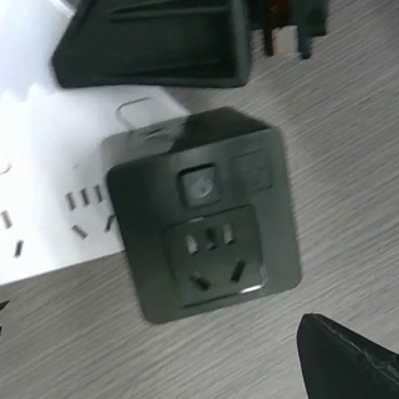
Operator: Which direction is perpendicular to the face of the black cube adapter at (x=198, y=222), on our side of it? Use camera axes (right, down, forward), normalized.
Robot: x=0.12, y=0.20, z=-0.97
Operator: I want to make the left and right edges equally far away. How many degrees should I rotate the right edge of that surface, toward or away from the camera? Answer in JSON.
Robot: {"turn": "toward", "degrees": 7}
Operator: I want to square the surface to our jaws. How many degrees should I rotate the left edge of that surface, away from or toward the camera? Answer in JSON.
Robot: {"turn": "away", "degrees": 3}
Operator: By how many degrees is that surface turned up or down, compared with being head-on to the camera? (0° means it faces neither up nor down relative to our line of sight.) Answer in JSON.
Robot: {"direction": "down", "degrees": 14}
